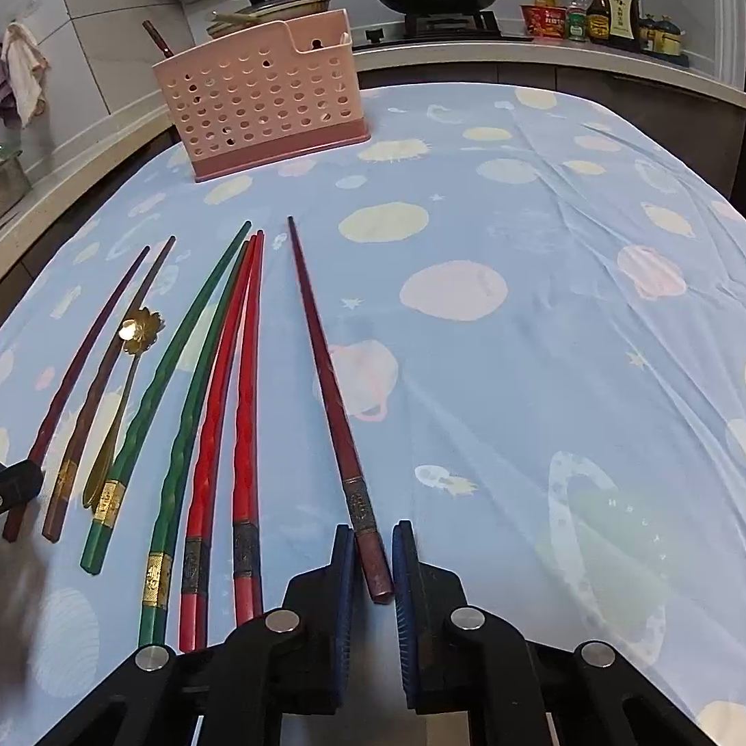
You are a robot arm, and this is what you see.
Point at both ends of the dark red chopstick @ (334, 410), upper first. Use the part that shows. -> (289, 216) and (385, 603)
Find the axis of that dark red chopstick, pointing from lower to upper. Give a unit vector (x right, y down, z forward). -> x=-0.24, y=-0.70, z=0.68
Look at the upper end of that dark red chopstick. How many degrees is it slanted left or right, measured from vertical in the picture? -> 14 degrees left
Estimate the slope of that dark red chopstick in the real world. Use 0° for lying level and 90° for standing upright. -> 0 degrees
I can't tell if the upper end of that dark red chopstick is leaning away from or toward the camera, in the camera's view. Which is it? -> away
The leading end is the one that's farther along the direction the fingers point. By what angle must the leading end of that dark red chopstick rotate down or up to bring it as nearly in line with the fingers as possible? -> turn it 39 degrees down
